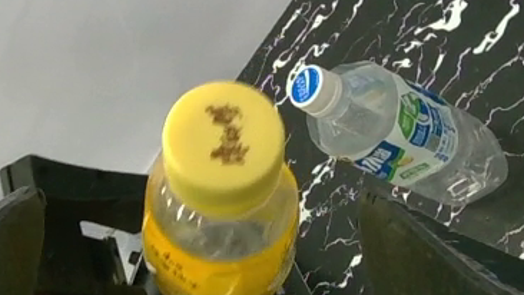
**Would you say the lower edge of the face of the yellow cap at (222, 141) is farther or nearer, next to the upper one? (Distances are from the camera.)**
Nearer

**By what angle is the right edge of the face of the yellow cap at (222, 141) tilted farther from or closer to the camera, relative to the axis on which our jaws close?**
6° closer

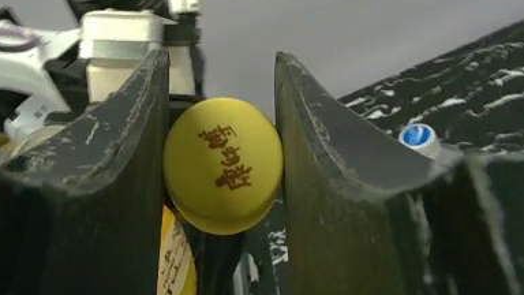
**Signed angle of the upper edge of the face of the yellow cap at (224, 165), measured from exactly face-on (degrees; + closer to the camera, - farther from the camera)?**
-8

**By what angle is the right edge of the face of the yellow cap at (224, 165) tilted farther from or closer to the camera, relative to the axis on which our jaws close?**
1° farther

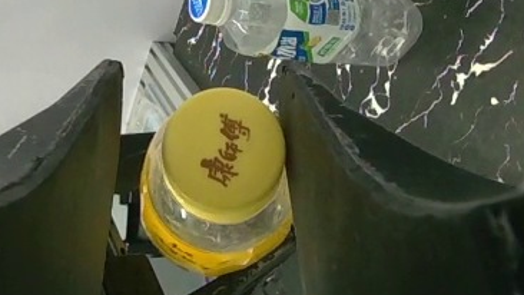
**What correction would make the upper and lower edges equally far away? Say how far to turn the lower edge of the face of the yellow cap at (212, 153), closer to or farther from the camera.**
Turn it 2° closer to the camera

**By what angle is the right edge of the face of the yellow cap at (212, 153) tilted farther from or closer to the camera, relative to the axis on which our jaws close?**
1° closer

